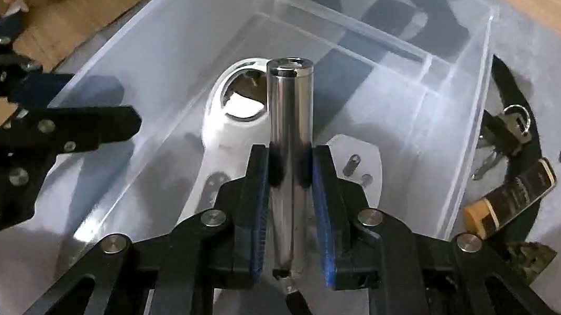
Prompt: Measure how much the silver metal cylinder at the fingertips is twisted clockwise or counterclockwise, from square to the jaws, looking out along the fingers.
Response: 0 degrees

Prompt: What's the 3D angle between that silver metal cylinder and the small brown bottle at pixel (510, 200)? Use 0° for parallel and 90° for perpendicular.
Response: 77 degrees

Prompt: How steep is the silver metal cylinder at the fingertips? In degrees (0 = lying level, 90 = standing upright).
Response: 47 degrees

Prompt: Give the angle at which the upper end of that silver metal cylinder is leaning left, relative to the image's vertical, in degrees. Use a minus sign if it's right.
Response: -1

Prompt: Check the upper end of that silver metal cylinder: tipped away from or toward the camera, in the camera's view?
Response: toward

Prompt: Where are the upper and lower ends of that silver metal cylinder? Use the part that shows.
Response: (290, 57) and (288, 286)

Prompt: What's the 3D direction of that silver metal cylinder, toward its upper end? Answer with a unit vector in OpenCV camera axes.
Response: x=0.00, y=-0.90, z=-0.45

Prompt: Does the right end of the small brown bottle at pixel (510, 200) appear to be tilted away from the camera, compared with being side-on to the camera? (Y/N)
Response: Y

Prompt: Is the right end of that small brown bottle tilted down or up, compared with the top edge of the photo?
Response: up

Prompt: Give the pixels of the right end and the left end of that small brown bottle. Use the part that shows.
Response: (551, 166) and (466, 231)

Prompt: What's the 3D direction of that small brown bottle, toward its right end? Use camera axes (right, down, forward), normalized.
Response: x=0.95, y=-0.30, z=0.10

